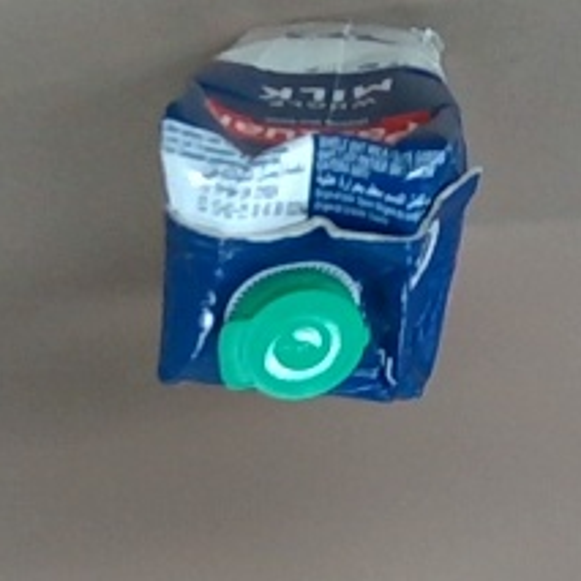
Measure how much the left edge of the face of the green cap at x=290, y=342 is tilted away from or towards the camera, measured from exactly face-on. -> towards by 11°
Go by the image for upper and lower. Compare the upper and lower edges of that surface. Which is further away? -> lower
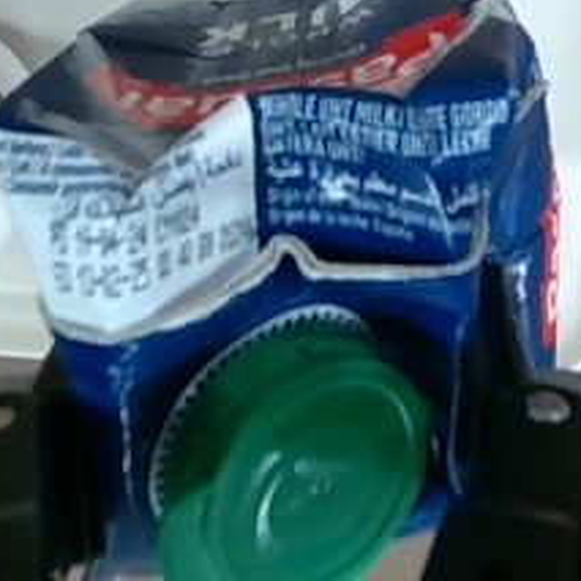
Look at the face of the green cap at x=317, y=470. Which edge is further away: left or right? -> right
